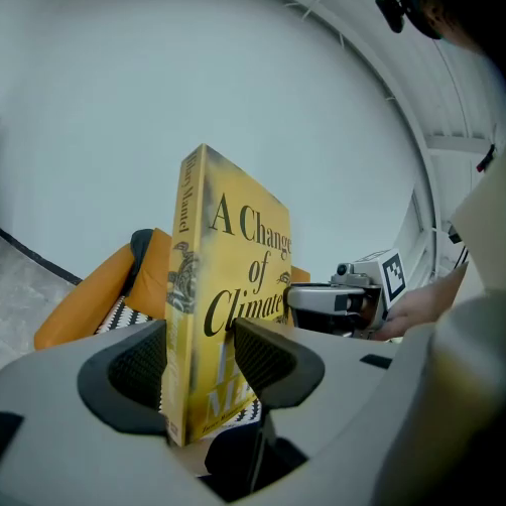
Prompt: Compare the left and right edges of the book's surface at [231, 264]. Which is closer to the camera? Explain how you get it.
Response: Normal (right, down, forward): [0.82, -0.04, -0.57]
Result: Left.

